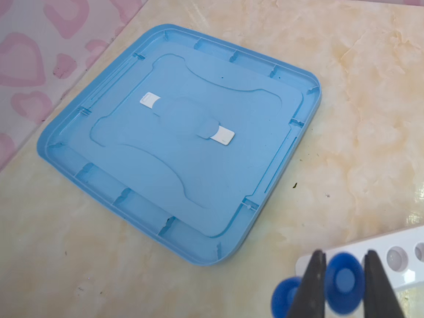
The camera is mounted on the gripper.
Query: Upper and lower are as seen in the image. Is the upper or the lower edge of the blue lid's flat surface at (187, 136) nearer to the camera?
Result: Lower
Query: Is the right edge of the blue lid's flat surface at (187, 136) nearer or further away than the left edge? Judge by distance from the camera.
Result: Nearer
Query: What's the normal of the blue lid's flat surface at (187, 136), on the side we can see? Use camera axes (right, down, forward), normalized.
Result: x=-0.50, y=-0.37, z=-0.78
